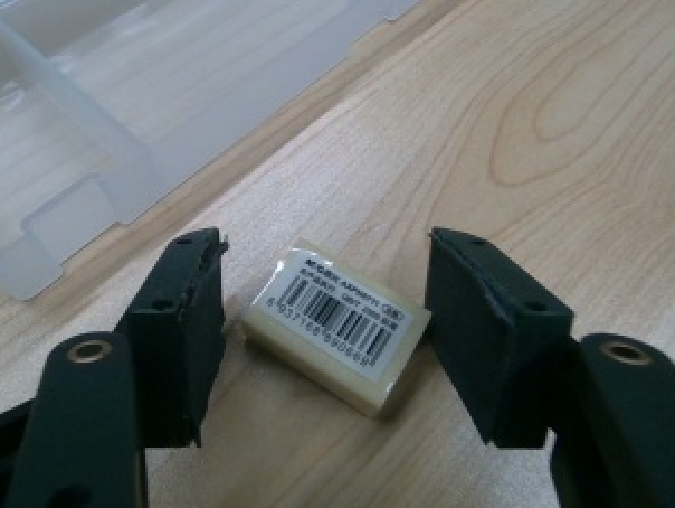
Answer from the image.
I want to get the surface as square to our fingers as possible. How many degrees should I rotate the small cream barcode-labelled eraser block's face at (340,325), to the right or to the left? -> 0 degrees
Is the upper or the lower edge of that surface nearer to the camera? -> the lower edge
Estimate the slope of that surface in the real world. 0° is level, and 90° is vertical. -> 2 degrees
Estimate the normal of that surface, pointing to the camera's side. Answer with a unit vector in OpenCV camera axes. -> [0.11, -0.43, -0.90]
